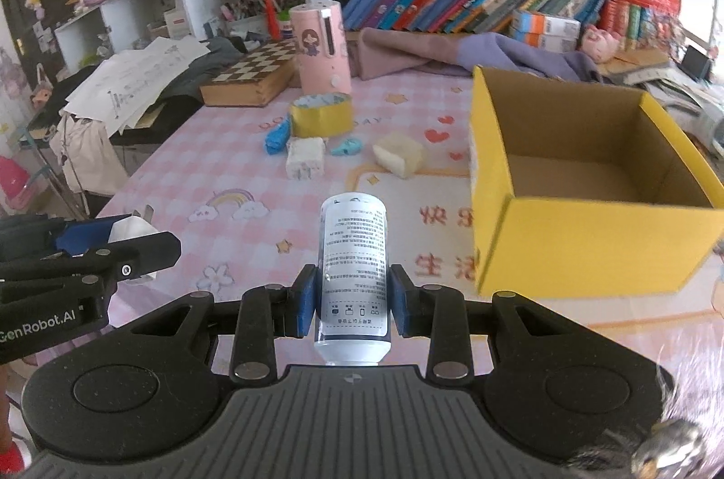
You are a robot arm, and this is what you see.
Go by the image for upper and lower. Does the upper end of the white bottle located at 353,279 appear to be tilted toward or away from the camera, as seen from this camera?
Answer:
Away from the camera.
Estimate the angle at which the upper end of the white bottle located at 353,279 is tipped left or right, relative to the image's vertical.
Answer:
Left by 1°.
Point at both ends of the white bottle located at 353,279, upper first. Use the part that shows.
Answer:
351,192 and 354,365
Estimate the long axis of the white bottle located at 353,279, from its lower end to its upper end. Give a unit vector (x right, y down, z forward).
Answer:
[-0.03, -0.91, 0.42]
